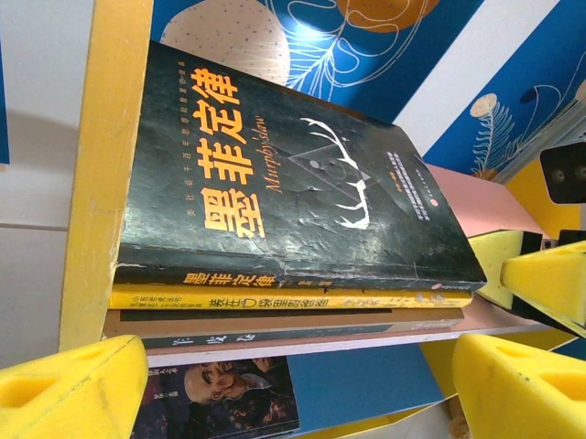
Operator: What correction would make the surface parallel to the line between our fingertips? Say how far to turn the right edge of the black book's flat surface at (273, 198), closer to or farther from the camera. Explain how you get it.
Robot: Normal (right, down, forward): x=0.46, y=-0.58, z=-0.67
Line between the fingertips: x=1.00, y=-0.02, z=-0.02
Result: turn it closer to the camera by 28°
